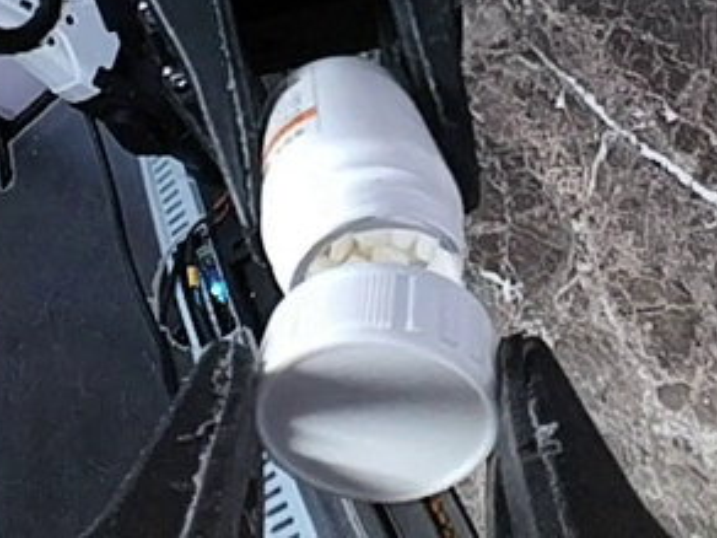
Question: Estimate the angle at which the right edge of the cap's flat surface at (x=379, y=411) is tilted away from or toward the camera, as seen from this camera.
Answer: toward the camera by 1°

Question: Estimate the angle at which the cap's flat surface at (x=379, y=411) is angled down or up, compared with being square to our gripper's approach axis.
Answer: up by 13°

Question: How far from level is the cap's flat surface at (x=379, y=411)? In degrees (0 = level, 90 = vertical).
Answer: 57°

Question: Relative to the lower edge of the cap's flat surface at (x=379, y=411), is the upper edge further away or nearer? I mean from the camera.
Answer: nearer

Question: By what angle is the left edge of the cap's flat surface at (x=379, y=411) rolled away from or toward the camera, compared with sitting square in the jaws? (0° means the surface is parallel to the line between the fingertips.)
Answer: away from the camera by 1°

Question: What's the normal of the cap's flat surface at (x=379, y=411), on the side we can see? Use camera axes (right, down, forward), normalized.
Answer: x=-0.03, y=0.55, z=-0.83

